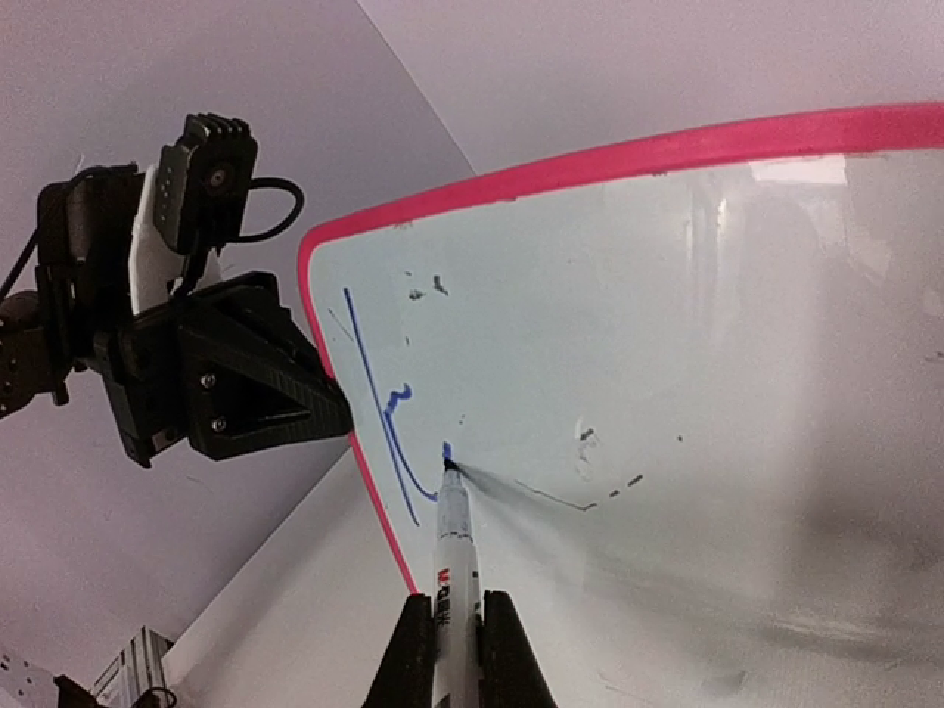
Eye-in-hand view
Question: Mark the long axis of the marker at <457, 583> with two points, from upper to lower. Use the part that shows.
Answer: <454, 459> and <460, 707>

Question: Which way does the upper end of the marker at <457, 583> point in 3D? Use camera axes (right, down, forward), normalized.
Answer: (-0.04, -0.26, 0.96)

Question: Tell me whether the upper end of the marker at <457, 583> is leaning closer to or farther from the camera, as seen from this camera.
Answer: farther

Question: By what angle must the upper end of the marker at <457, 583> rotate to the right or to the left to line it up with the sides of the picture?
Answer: turn it right by 1°

